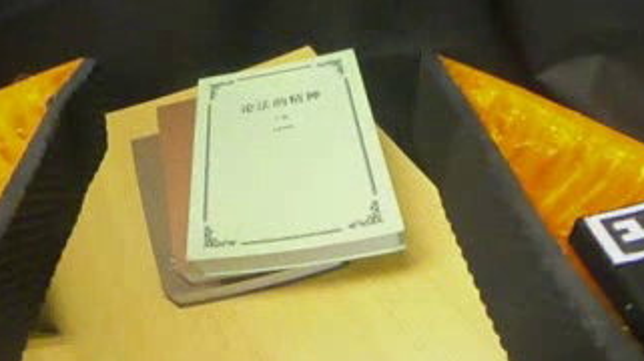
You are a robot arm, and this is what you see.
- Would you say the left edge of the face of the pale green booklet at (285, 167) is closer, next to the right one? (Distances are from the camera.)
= no
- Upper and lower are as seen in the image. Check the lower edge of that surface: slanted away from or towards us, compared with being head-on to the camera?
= towards
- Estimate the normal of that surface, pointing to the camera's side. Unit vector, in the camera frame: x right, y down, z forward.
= x=-0.25, y=-0.48, z=-0.84
